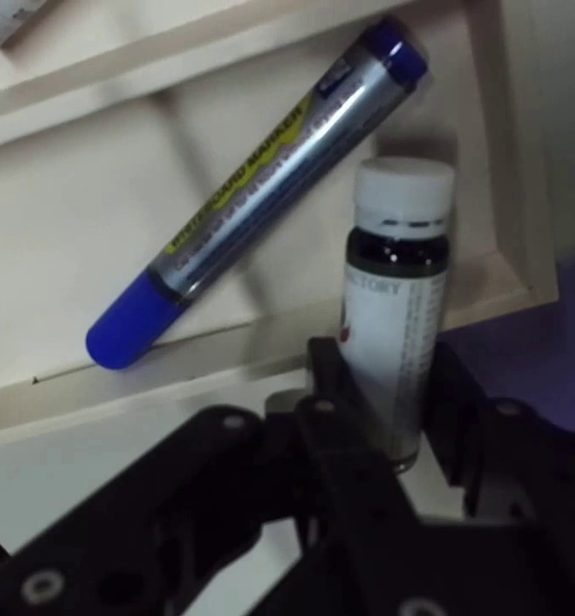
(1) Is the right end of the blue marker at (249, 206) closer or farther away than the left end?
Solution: closer
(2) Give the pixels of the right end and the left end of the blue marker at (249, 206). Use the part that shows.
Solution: (415, 42) and (93, 359)
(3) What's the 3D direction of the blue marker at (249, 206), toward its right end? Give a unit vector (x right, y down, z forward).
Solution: x=0.71, y=-0.61, z=-0.35
